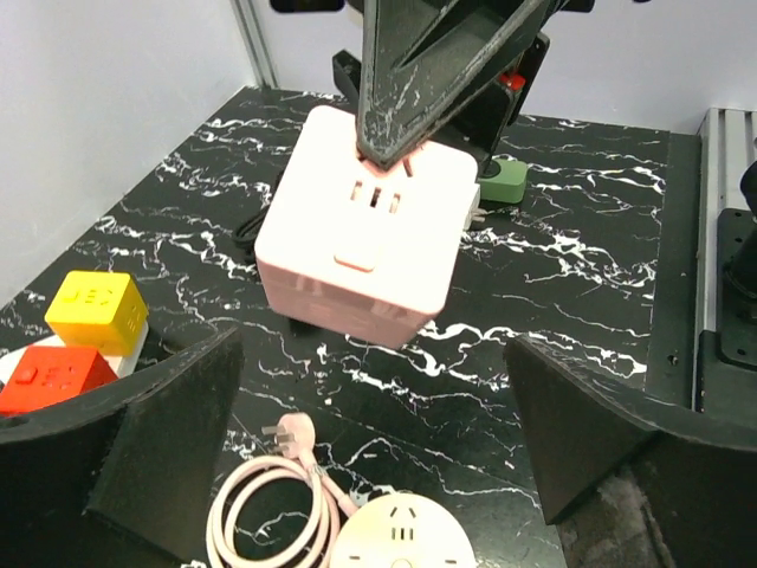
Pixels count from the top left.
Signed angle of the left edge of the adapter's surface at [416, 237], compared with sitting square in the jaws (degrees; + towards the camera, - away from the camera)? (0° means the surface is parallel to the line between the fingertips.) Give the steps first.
Normal (right, down, forward): x=0.11, y=-0.28, z=-0.95
Line between the fingertips: x=1.00, y=0.01, z=0.00
Result: 6
